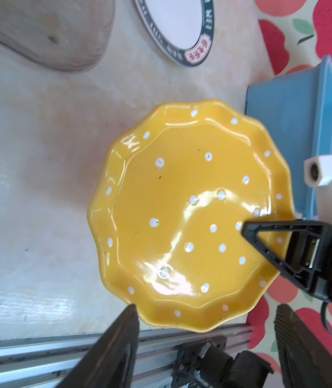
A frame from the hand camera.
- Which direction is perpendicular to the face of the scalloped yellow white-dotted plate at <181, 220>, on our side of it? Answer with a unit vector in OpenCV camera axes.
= [0.15, 0.06, -0.99]
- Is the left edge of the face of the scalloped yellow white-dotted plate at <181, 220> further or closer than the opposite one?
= Closer.
